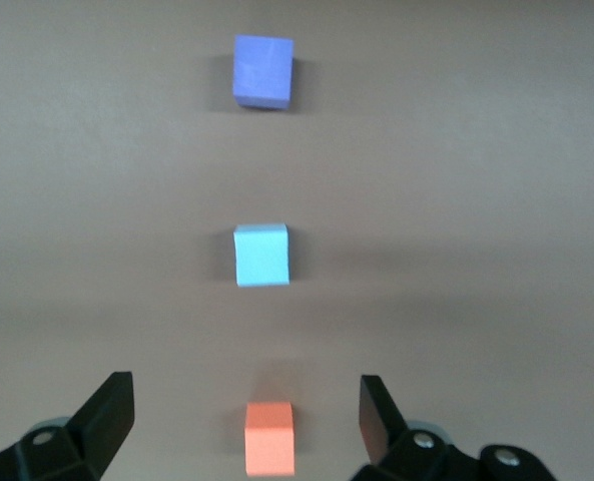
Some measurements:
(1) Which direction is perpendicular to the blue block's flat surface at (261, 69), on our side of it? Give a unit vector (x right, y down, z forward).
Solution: x=0.12, y=0.20, z=-0.97
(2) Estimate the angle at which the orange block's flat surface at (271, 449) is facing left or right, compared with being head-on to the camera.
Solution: right by 1°
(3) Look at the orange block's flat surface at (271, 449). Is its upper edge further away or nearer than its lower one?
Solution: nearer
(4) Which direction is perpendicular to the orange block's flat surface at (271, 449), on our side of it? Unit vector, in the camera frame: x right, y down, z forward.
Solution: x=0.08, y=0.09, z=-0.99
